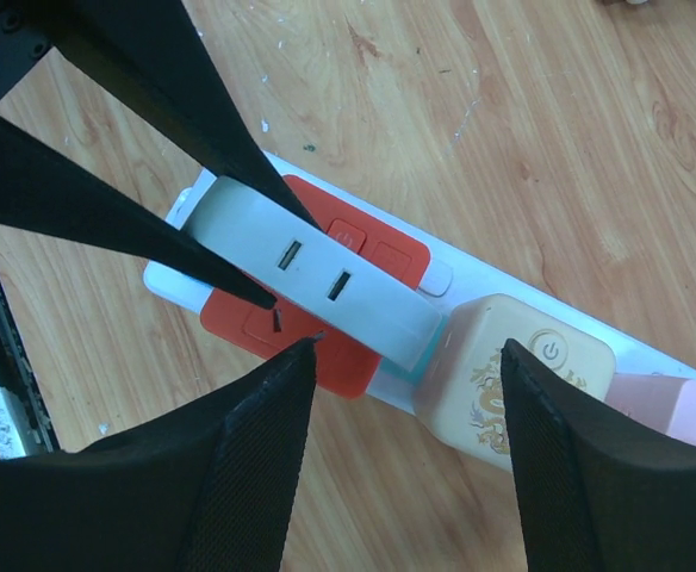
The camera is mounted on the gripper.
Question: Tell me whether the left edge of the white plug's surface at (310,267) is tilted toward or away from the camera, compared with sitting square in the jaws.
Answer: Toward the camera.

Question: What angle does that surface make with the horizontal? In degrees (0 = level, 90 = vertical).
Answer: 4 degrees.

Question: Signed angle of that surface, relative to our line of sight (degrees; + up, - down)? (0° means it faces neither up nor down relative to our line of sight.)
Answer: 5

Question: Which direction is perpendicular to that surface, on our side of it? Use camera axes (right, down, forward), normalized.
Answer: (-0.01, -0.05, -1.00)

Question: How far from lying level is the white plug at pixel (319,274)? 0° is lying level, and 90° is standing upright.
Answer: 1 degree.

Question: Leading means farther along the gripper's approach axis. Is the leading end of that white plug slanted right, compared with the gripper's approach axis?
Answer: No.

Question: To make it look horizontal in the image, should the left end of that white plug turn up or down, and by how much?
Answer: Turn it 34 degrees down.

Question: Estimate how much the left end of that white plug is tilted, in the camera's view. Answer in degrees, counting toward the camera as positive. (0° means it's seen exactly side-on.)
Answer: -5

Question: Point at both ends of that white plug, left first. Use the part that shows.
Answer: (202,195) and (427,346)

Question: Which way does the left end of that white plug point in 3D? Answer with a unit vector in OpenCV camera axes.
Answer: (-0.83, -0.56, 0.03)

